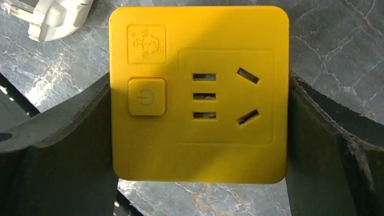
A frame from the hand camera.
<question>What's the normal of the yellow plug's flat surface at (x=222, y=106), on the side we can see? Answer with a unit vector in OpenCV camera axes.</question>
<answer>[-0.10, 0.28, -0.95]</answer>
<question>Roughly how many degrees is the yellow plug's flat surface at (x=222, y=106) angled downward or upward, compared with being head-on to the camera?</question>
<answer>down by 16 degrees</answer>
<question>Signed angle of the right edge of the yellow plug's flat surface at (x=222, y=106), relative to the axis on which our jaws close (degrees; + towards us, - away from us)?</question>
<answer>3</answer>
